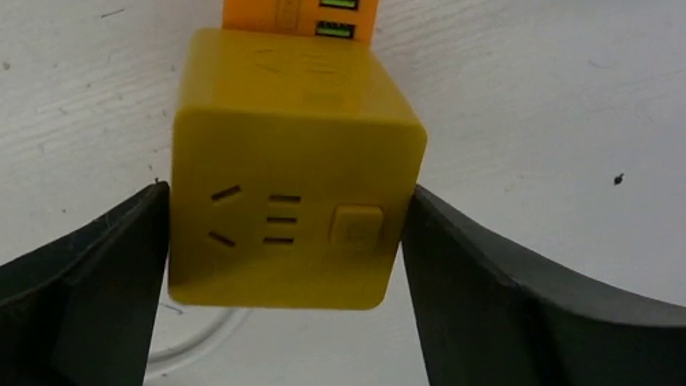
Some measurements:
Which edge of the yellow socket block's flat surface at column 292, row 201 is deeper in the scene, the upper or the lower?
the lower edge
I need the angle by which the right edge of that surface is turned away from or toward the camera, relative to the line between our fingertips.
4° away from the camera
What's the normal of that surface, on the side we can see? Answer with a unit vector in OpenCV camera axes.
x=0.15, y=0.52, z=-0.84
